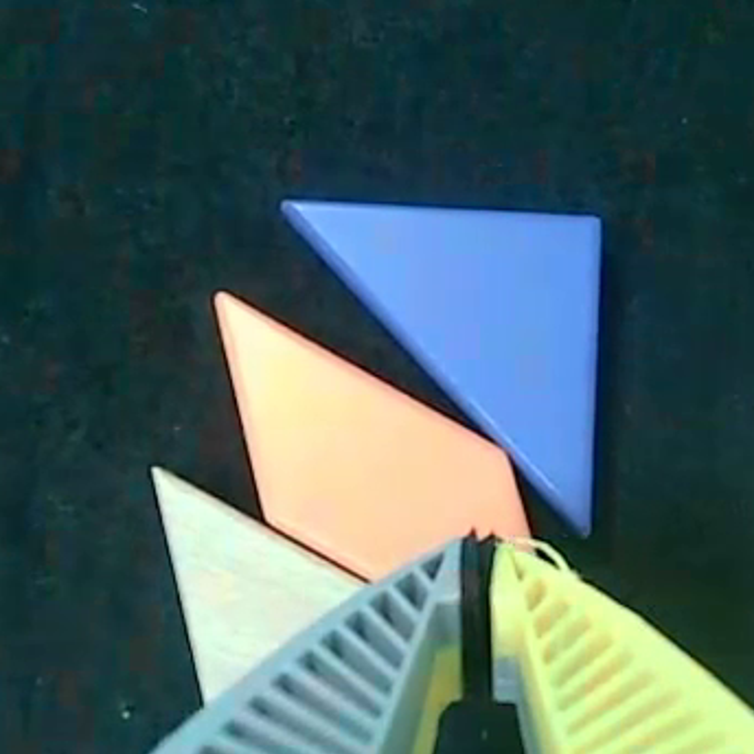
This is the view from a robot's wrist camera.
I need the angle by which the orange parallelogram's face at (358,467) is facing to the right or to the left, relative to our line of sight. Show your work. Normal (right, down, forward): [-0.15, -0.17, -0.97]
Result: to the left by 9°
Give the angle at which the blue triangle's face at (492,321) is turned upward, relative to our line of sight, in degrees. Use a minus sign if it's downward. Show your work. Normal (right, down, forward): [-0.14, -0.21, -0.97]
Result: 15
